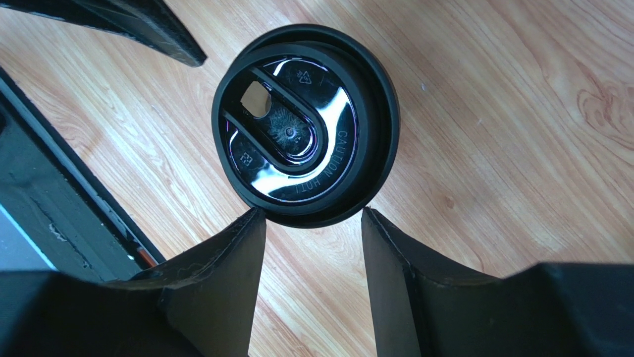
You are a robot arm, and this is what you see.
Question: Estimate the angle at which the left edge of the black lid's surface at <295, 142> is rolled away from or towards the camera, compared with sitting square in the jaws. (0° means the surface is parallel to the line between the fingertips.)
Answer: 19° away.

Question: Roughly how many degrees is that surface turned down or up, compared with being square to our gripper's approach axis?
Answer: 41° up.

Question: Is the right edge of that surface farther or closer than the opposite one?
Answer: Closer.

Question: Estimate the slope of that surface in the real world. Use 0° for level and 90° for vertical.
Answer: 7°.

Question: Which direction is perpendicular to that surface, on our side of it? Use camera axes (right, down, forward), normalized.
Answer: [-0.33, 0.16, -0.93]

